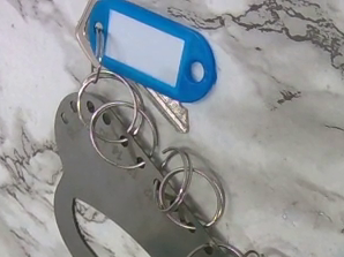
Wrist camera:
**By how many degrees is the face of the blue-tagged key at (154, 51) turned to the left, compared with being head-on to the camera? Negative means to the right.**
40

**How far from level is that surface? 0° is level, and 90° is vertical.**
3°

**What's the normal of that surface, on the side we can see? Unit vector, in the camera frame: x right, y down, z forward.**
x=-0.62, y=0.12, z=-0.77

